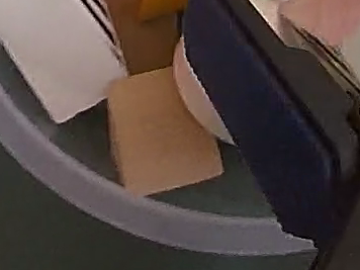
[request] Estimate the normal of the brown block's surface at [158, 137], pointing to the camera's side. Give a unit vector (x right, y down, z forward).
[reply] x=0.12, y=-0.20, z=-0.97
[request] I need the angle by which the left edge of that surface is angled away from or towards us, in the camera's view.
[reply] Towards by 5°
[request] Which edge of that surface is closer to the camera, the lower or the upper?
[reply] Lower
